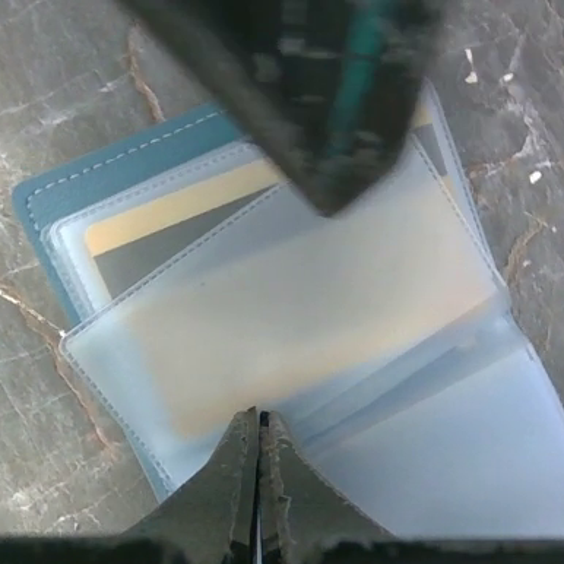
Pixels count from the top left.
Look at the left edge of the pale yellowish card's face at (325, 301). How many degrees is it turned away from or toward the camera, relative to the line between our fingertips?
toward the camera by 10 degrees
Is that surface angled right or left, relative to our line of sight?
right
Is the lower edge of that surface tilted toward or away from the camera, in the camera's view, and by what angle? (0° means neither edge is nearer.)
toward the camera by 1 degree
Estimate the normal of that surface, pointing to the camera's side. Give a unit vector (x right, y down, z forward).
(0.20, -0.04, -0.98)
